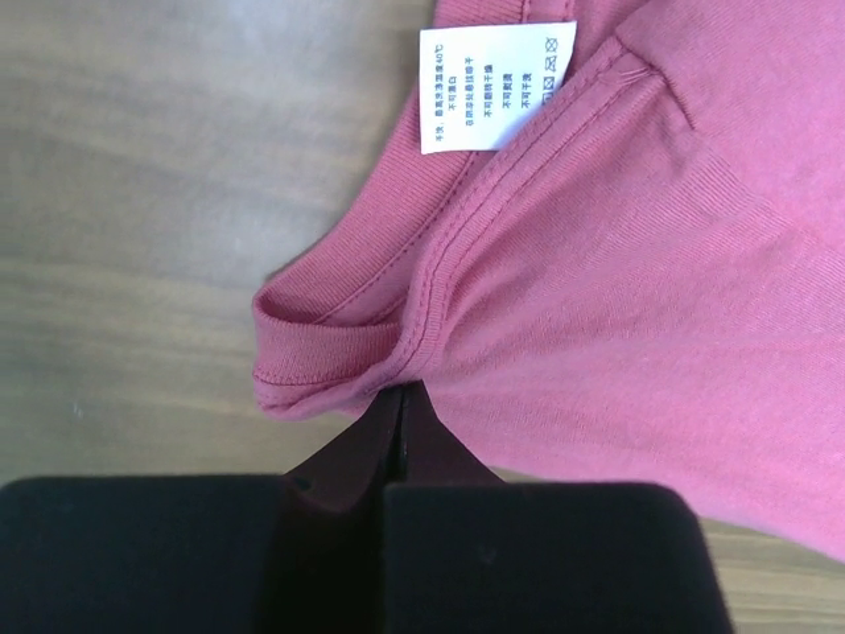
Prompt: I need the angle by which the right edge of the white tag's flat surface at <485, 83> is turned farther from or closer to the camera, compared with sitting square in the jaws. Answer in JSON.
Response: {"direction": "farther", "degrees": 5}

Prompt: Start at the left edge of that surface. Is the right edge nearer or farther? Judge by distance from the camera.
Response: farther

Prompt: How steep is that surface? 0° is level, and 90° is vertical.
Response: 4 degrees

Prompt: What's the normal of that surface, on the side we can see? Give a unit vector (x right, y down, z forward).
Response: (0.08, 0.43, -0.90)

